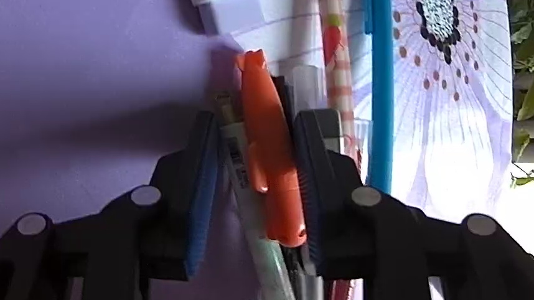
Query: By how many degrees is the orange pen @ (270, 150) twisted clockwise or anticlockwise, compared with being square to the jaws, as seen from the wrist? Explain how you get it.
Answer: Ends: upper (249, 50); lower (292, 248)
Axis, lower to upper (right, down, forward): [-0.21, -0.98, -0.06]
Fingers: [-0.02, -0.55, 0.83]
Result: 14° anticlockwise
